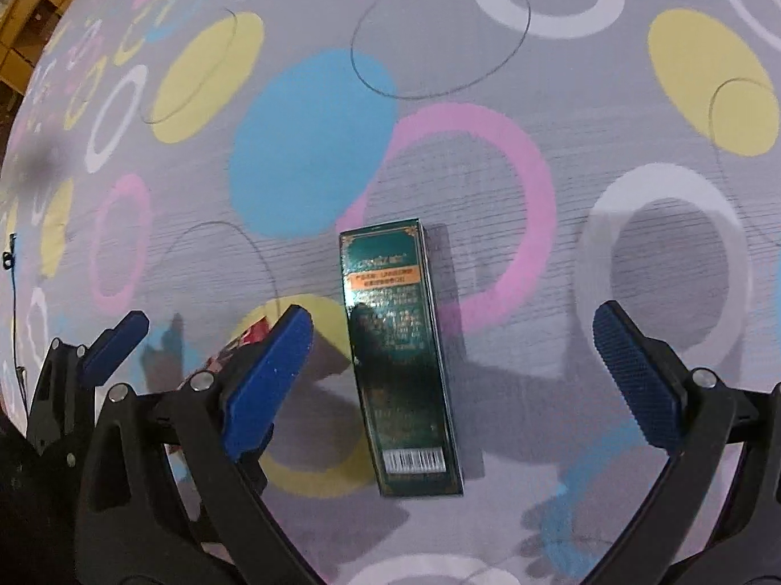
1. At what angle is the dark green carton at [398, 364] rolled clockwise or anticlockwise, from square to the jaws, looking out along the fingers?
8° anticlockwise
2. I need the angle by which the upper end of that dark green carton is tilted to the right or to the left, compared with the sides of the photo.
8° to the left
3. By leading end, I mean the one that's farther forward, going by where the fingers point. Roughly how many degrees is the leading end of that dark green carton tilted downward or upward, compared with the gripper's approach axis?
60° upward
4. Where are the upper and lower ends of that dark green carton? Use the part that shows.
[382, 221] and [421, 502]
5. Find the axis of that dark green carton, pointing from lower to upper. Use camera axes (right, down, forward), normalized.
x=-0.10, y=-0.99, z=0.06
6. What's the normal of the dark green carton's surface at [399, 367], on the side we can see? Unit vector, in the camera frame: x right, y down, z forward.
x=-0.26, y=-0.03, z=-0.96
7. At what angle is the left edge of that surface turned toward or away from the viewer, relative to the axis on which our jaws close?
5° away from the viewer
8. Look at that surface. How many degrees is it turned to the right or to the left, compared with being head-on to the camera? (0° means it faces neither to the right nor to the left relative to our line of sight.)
14° to the left
